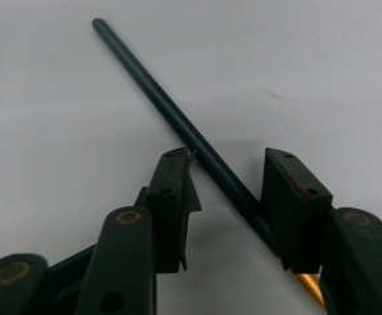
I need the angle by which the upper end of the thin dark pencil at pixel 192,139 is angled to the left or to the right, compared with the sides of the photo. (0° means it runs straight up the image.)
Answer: 39 degrees left.
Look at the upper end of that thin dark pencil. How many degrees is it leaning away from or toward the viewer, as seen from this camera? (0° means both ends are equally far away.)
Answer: 3 degrees away.
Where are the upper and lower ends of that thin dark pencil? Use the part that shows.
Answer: 95,19 and 284,252
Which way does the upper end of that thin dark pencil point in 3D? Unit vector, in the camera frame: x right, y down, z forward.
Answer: [-0.63, -0.78, -0.01]
